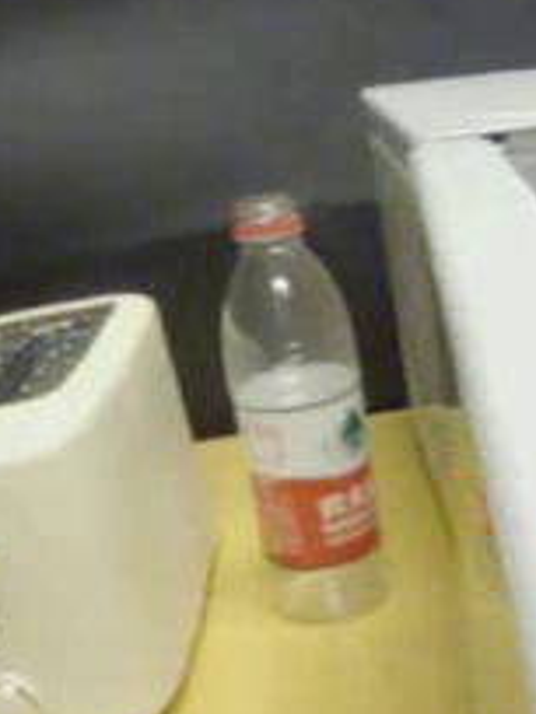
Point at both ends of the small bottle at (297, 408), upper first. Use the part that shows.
(257, 196) and (338, 620)
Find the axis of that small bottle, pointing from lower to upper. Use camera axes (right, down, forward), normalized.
(-0.17, -0.98, -0.09)
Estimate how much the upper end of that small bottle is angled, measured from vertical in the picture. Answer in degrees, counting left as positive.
11
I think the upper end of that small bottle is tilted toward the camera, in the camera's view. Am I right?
yes
